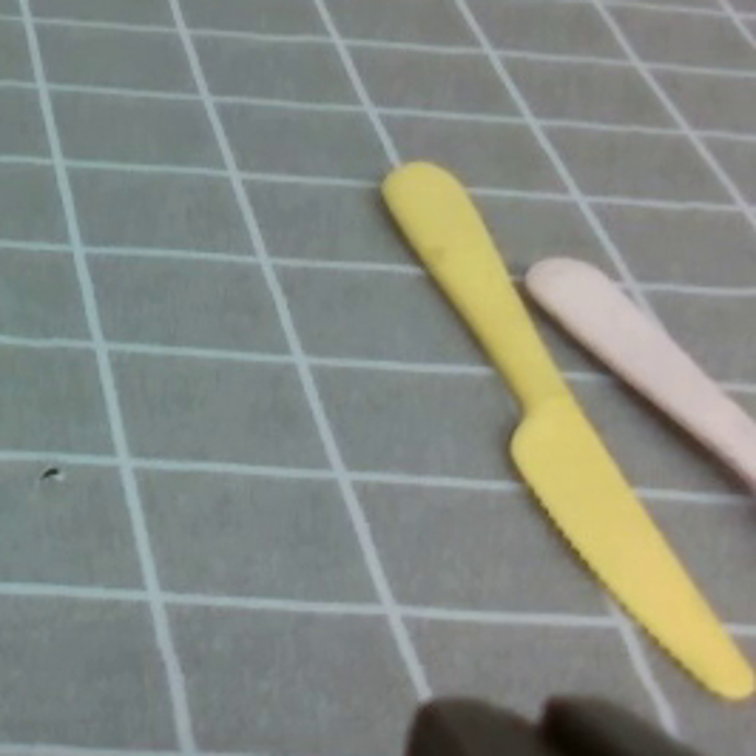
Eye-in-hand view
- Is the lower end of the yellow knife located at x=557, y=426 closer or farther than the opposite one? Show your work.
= Ends: lower x=714, y=711; upper x=411, y=162
Axis, upper to lower (right, down, forward): x=0.34, y=0.75, z=-0.58
Result: closer
